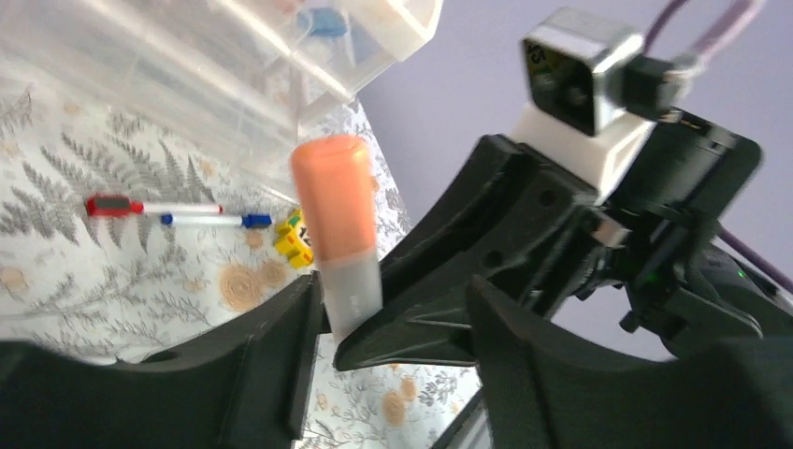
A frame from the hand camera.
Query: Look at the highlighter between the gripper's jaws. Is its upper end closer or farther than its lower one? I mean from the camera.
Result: closer
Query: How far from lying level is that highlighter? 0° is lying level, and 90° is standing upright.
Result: 36 degrees
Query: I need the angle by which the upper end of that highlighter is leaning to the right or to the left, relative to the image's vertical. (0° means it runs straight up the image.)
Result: 9 degrees to the left
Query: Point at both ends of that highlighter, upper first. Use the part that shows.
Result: (325,136) and (358,340)
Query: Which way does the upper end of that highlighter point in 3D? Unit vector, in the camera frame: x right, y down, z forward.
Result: (-0.04, -0.79, -0.62)
